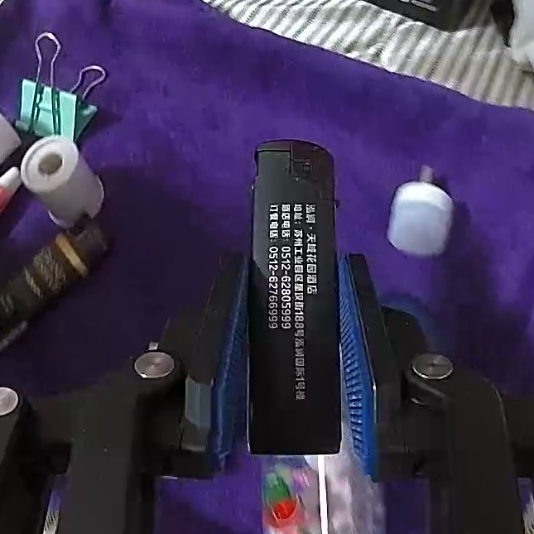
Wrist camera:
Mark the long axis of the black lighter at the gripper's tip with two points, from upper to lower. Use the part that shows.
295,141 and 290,454
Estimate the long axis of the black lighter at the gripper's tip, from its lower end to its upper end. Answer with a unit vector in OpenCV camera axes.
x=0.04, y=-0.97, z=0.22
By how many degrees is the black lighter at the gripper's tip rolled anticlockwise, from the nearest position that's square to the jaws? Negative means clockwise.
-1
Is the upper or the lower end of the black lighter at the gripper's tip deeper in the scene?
the upper end
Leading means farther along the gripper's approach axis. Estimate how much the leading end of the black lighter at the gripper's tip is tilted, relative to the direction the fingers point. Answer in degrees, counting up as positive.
48
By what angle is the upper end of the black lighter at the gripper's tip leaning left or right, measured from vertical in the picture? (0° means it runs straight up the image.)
1° right
